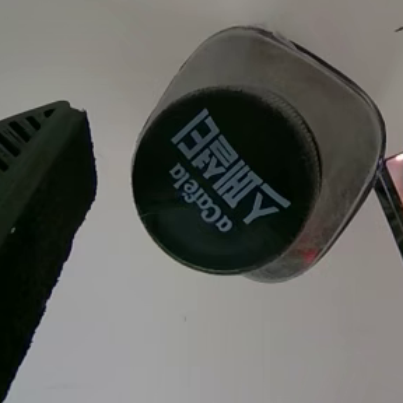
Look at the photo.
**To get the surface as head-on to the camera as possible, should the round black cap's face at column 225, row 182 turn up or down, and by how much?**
turn it 11 deg up

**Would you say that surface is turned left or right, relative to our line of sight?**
left

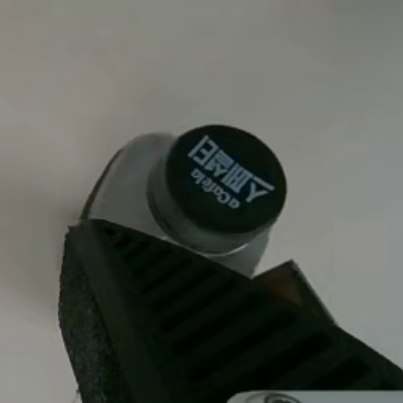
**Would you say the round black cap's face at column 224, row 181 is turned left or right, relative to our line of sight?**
right

